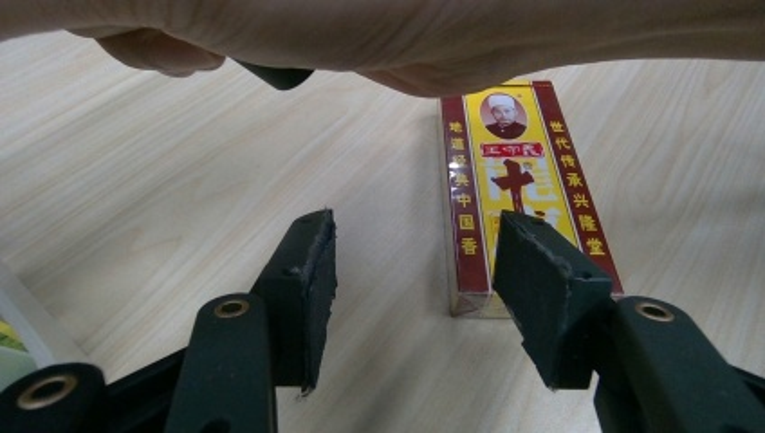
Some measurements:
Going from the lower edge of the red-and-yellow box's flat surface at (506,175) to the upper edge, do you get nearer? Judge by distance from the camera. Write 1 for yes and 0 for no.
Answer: 0
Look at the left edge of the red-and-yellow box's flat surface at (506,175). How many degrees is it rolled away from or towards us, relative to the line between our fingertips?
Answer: 2° away
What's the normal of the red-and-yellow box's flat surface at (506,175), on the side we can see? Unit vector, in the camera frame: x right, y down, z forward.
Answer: [-0.04, -0.56, -0.82]
